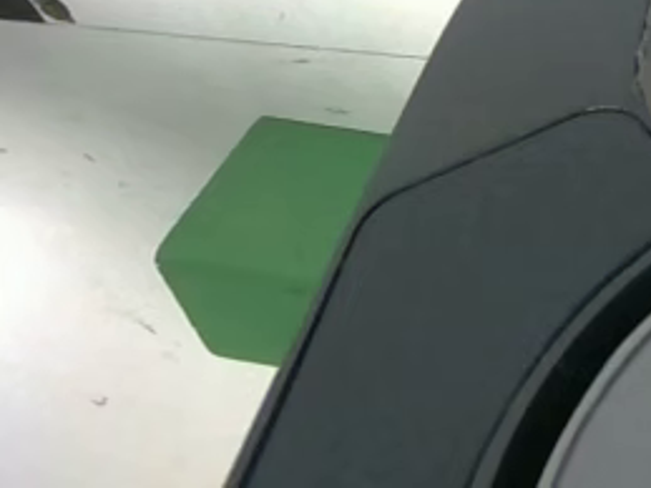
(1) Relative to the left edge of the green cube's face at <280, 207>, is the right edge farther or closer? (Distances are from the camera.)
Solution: Closer
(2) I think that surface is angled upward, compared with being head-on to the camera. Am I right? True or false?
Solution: True
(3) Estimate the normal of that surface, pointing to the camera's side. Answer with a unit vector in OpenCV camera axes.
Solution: [-0.28, -0.58, -0.76]
